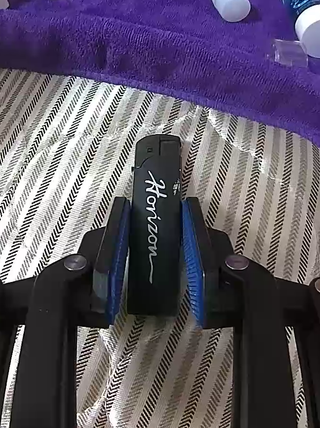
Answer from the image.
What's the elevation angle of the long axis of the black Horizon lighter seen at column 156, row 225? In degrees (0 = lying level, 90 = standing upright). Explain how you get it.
Ends: upper column 159, row 134; lower column 152, row 316
Axis, lower to upper (right, down, forward): [0.03, -0.98, 0.19]
Up: [0.00, -0.27, -0.96]
Result: 5 degrees

